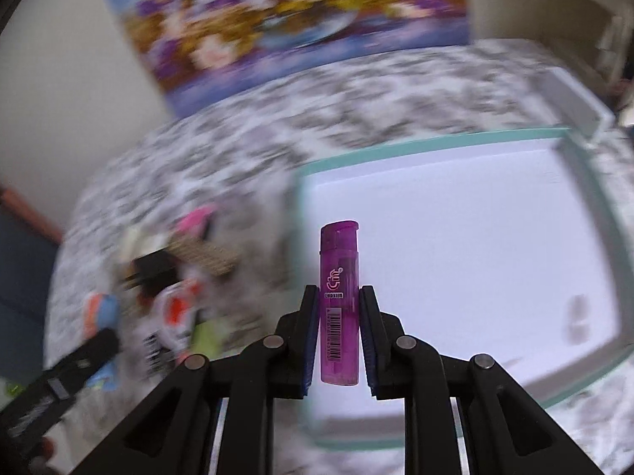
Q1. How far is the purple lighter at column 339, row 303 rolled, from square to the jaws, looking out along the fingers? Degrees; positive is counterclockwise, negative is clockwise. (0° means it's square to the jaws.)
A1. 3

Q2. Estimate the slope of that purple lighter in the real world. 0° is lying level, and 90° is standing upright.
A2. 10 degrees

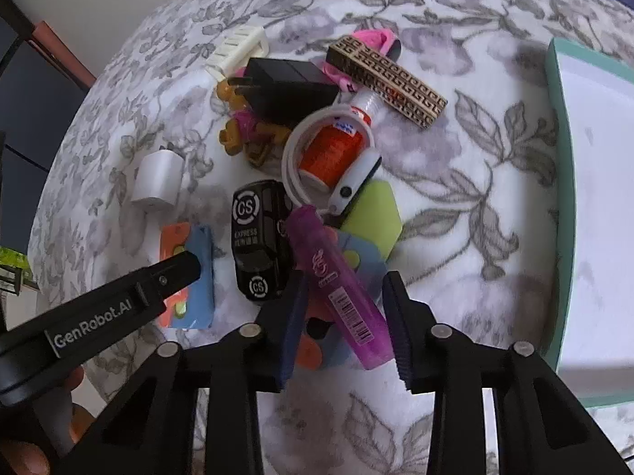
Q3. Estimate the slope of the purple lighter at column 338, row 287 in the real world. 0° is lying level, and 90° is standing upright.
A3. 3 degrees

